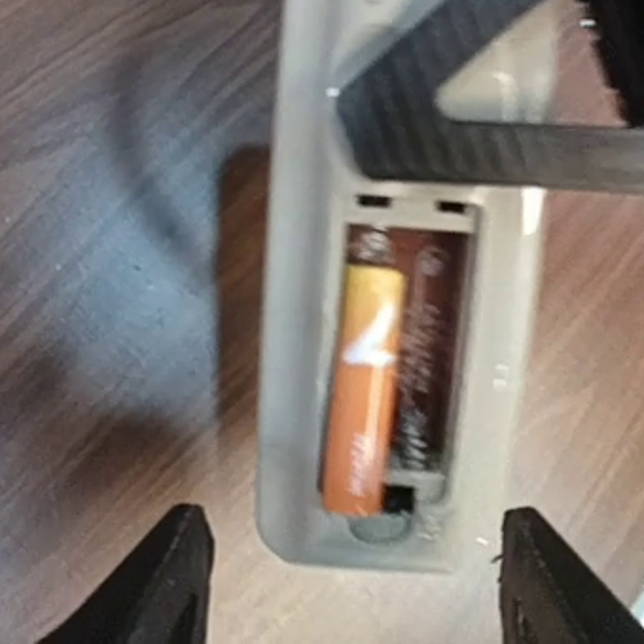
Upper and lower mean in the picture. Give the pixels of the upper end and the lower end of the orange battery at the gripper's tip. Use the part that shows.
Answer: (377, 231) and (352, 516)
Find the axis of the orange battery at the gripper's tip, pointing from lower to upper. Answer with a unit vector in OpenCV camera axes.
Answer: (0.08, -0.99, -0.15)
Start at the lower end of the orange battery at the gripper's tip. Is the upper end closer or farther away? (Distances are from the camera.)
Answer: closer
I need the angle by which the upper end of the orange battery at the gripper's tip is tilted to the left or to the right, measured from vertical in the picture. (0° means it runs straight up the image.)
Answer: right by 5 degrees
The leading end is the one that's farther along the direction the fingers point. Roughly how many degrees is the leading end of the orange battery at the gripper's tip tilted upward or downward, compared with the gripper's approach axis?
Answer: up by 64 degrees
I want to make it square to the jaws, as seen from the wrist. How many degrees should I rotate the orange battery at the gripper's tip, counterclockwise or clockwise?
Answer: turn it CCW by 5 degrees
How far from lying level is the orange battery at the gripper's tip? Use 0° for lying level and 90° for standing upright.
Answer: 13 degrees
